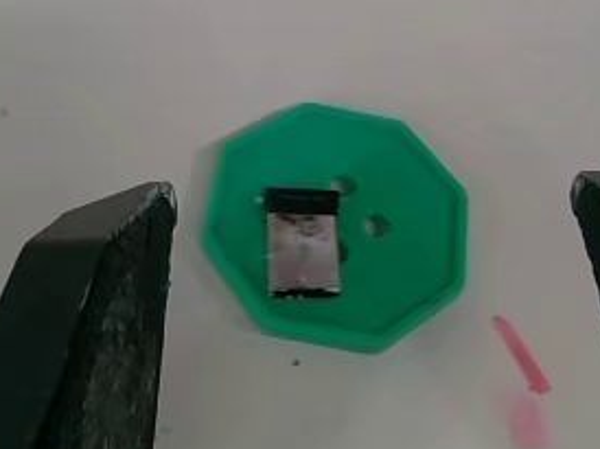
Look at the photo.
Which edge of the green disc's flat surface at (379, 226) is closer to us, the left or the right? Left
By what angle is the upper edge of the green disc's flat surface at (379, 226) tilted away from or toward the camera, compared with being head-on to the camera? 26 degrees away
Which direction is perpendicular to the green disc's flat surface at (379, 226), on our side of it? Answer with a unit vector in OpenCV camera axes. x=0.13, y=-0.44, z=-0.89
